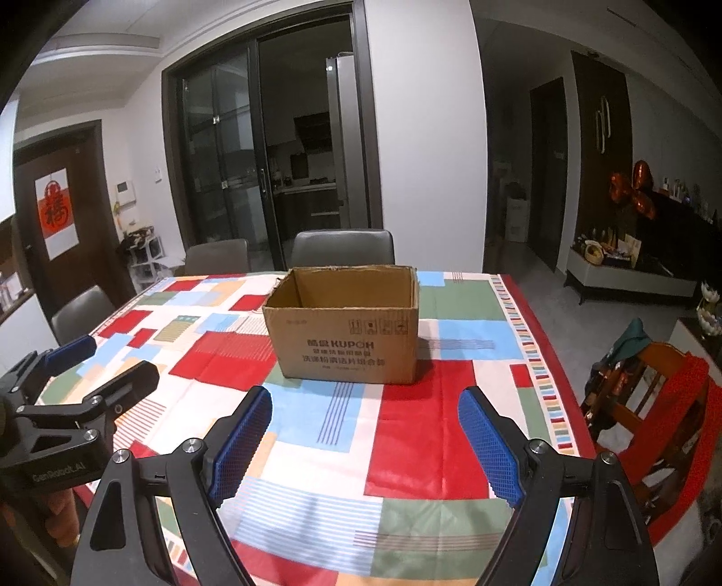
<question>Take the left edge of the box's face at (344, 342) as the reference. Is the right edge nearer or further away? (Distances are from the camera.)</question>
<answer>Nearer.</answer>
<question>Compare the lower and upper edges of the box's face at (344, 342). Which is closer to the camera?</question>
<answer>Upper.</answer>
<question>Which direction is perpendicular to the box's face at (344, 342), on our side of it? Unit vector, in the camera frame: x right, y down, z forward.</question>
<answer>[-0.14, 0.49, -0.86]</answer>
